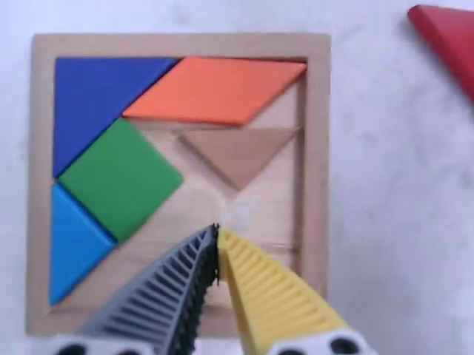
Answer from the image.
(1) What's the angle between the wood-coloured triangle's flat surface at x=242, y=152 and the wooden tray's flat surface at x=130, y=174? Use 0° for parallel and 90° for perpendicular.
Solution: 4°
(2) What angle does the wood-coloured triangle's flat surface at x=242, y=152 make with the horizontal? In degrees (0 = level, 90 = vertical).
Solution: 10°
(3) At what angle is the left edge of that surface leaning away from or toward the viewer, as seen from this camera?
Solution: 7° toward
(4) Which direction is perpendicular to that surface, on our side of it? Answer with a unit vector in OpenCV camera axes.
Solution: x=0.11, y=0.09, z=-0.99
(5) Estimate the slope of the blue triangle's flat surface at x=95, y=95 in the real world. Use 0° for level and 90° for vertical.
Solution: 2°
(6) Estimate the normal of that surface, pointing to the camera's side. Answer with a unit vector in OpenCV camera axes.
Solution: x=-0.03, y=-0.04, z=-1.00
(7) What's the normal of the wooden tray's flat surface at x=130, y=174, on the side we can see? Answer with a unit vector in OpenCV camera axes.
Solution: x=0.05, y=0.06, z=-1.00
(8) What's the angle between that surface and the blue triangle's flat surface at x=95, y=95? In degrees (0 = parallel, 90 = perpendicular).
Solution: 7°
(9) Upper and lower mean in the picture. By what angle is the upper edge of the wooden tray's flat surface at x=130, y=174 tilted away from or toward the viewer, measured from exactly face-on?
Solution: 3° toward
